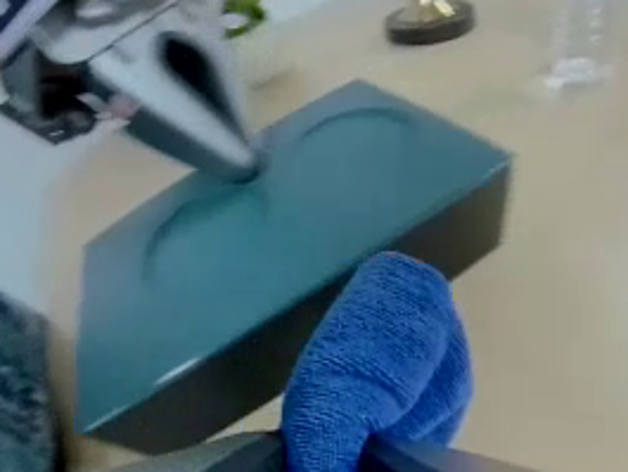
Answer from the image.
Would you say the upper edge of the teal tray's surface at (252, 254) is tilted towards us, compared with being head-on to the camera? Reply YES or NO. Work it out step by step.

Normal (right, down, forward): (-0.31, -0.64, -0.71)
Result: NO

